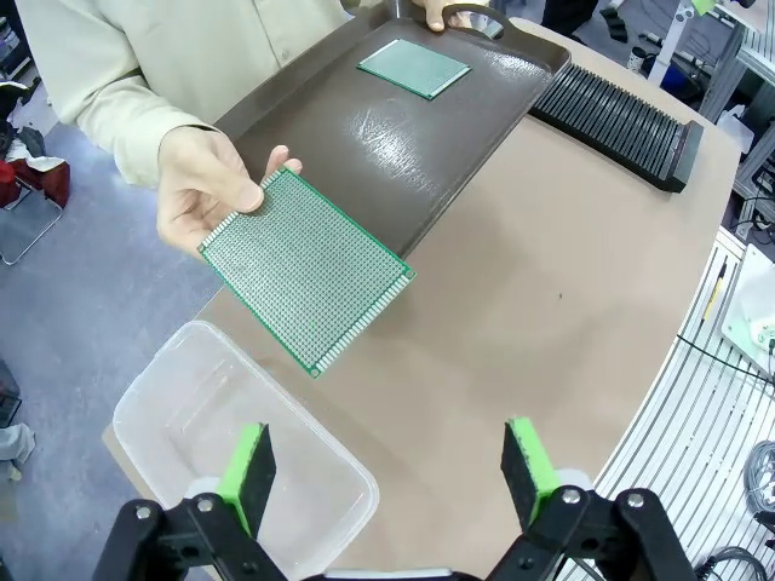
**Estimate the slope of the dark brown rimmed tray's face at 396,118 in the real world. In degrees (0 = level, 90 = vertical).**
5 degrees

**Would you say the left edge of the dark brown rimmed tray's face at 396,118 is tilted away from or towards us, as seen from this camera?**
away from us

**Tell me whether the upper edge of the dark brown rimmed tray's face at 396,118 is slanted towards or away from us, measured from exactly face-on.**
away from us

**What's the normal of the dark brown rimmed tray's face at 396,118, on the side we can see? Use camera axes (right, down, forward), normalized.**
[-0.11, -0.44, -0.89]

